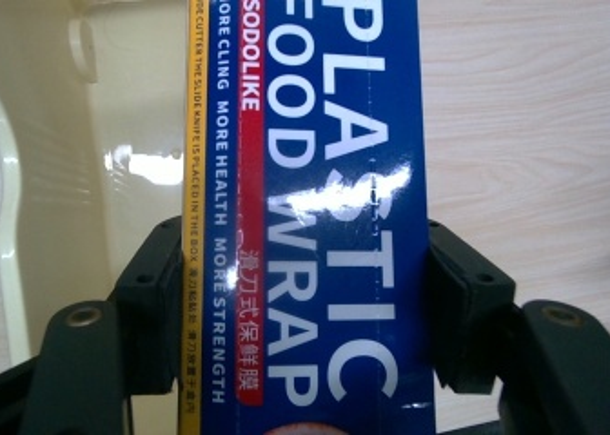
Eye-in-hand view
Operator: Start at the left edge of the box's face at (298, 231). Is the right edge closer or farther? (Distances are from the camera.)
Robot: Farther
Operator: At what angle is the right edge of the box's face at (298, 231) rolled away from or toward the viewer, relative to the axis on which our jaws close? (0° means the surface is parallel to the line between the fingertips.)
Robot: Away by 3 deg
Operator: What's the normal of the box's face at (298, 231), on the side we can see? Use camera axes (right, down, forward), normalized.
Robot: (0.17, -0.12, -0.98)
